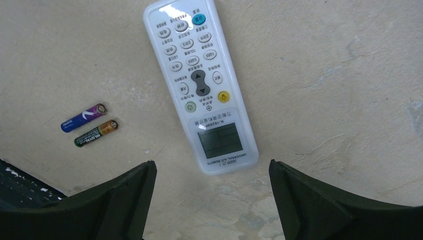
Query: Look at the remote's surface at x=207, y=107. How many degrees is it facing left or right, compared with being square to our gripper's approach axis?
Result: left by 7 degrees
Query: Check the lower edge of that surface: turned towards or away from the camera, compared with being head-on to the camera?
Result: away
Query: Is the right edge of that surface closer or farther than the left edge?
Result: closer
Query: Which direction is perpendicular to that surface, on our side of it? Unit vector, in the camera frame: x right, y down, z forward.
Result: (-0.13, 0.28, -0.95)
